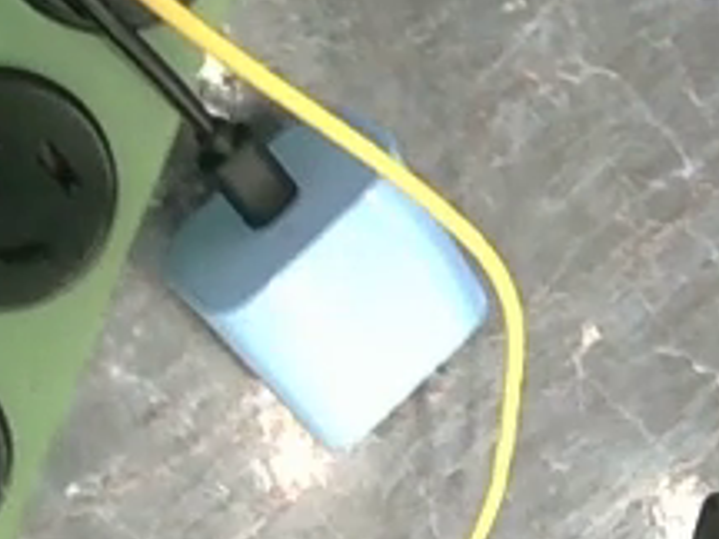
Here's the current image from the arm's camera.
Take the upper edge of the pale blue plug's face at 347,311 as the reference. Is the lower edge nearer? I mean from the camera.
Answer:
no
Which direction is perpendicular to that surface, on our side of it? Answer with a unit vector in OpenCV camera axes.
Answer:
[0.40, 0.39, -0.83]
